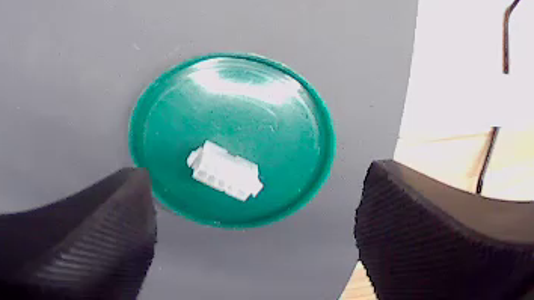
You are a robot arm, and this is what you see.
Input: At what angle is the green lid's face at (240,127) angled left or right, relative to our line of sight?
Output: 2 degrees right
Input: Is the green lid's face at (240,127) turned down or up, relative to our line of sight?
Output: Down
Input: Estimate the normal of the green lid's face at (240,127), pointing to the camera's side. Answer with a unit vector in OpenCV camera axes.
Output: x=0.10, y=0.27, z=-0.96
